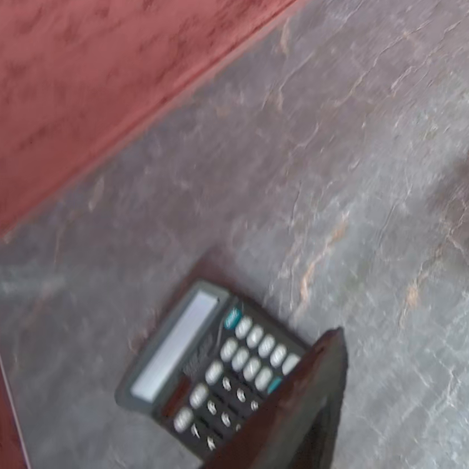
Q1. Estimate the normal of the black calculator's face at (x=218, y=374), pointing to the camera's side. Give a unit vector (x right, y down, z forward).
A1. x=-0.52, y=-0.01, z=-0.85

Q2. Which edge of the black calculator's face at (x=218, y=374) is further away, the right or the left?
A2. left

